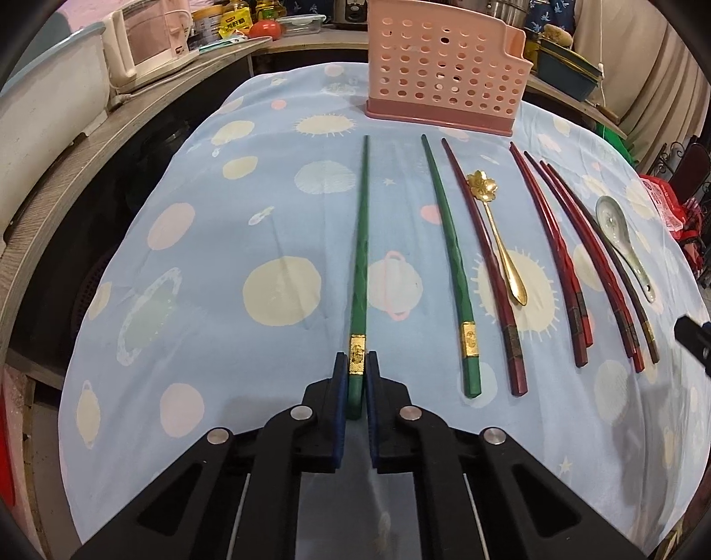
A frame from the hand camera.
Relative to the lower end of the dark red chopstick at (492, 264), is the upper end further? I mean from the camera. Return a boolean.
True
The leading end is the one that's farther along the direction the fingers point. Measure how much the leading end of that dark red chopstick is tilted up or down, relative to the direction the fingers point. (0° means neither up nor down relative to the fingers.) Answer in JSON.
{"direction": "up", "degrees": 44}
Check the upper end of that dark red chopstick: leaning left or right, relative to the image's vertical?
Left.
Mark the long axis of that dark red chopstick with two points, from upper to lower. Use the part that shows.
(442, 138) and (520, 396)
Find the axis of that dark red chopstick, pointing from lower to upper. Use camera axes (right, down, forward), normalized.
x=0.01, y=-0.84, z=0.54
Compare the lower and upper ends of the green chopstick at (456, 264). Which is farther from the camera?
Upper.
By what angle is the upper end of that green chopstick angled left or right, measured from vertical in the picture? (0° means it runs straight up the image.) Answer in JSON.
{"direction": "left", "degrees": 11}
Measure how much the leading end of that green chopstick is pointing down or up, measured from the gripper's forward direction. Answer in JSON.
{"direction": "up", "degrees": 44}
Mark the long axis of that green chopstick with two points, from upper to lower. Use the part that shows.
(422, 134) and (474, 397)
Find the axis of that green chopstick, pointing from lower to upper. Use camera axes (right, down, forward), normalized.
x=0.04, y=-0.84, z=0.54
